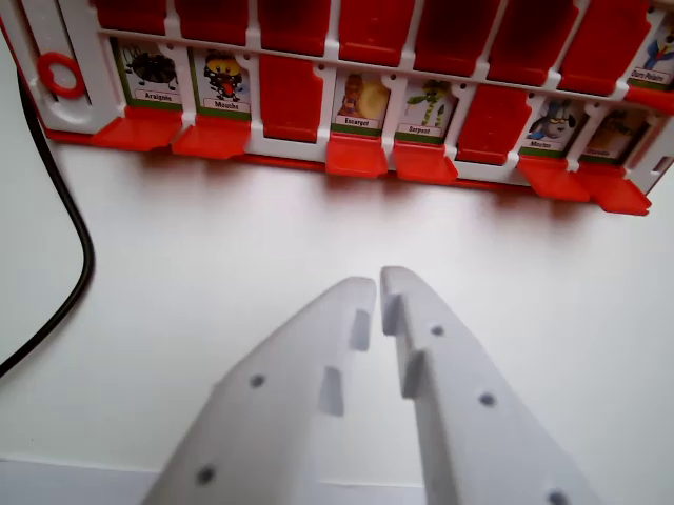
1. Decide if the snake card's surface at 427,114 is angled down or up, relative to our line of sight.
down
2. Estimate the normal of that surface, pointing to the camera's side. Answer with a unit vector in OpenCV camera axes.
(-0.01, 0.72, -0.69)
